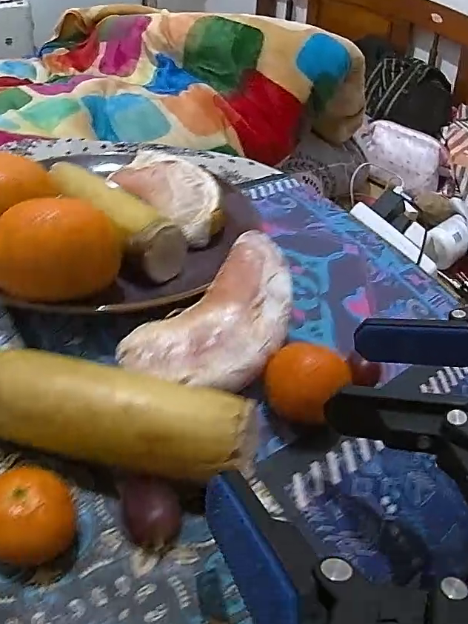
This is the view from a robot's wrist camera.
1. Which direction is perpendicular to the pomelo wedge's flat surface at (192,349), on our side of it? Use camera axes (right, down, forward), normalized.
(0.12, -0.64, -0.76)
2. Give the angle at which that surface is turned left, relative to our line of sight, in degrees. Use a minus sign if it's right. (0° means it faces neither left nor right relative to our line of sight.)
-4
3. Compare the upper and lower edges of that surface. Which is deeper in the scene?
upper
